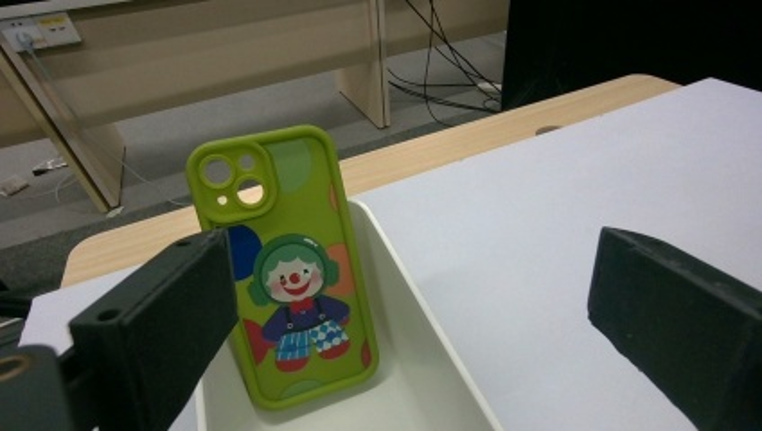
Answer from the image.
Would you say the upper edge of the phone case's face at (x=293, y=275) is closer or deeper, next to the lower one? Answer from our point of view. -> Closer
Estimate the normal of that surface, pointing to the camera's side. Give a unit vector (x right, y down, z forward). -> x=0.28, y=0.14, z=-0.95
